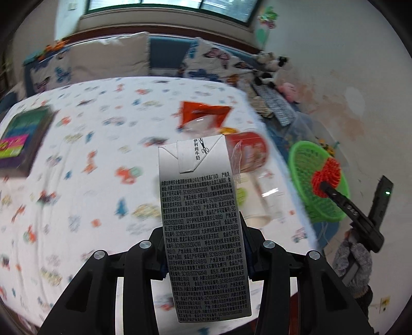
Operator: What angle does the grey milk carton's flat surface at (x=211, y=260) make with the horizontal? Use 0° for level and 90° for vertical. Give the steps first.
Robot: Normal (right, down, forward): [-0.05, -0.36, -0.93]
Up: [0.28, -0.57, -0.78]
Result: 24°.
